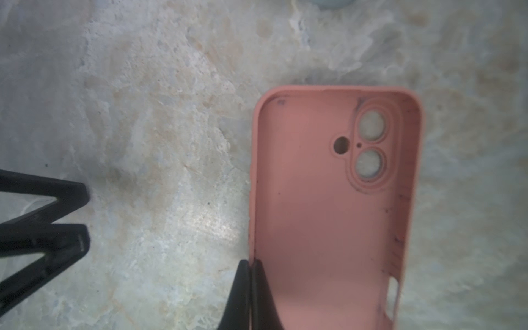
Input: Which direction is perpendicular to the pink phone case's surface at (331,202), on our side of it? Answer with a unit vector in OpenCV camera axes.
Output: x=0.01, y=0.15, z=-0.99
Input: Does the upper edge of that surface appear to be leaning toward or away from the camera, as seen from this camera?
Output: Toward
